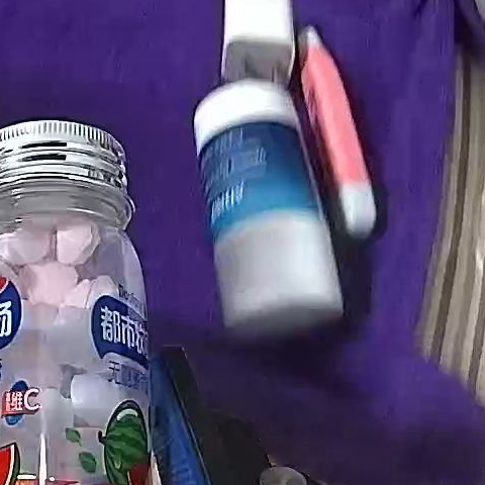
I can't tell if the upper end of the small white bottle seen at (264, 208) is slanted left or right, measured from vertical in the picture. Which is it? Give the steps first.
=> Ends: upper (237, 81); lower (284, 335)
Result: left
